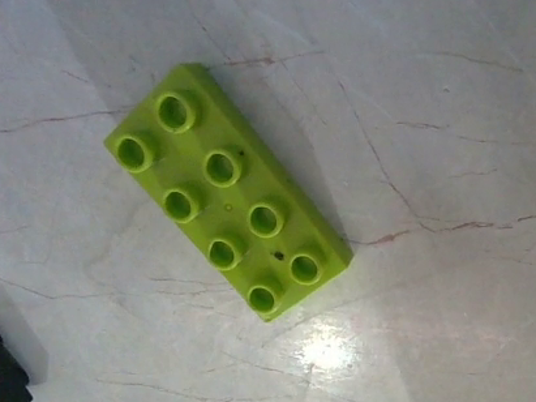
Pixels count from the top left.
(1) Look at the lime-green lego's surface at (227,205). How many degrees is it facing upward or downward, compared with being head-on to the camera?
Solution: Down by 15°.
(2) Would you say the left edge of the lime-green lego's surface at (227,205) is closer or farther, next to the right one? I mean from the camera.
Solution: Farther.
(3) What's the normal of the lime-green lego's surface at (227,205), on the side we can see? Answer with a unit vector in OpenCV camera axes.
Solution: [-0.30, 0.23, -0.93]
